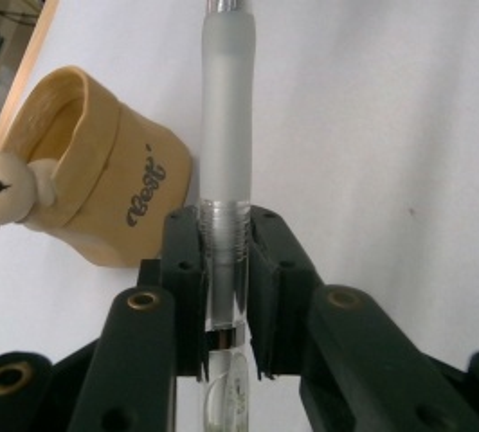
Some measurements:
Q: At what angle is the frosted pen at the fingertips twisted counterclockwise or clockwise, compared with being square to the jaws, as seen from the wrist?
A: Clockwise by 1 degree.
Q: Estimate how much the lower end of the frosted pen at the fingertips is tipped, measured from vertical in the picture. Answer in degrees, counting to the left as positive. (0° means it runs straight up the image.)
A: 0
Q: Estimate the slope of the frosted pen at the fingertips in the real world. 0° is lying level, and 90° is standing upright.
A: 16 degrees.
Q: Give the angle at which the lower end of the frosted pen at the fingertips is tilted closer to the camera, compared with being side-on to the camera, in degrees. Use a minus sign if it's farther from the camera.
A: 4
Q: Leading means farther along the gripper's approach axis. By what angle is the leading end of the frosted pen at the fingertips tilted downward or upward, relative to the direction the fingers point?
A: Upward by 69 degrees.
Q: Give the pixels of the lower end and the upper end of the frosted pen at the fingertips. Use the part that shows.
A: (225, 430) and (227, 0)
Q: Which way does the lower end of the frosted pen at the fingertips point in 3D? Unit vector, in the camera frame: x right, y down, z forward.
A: x=0.00, y=1.00, z=-0.05
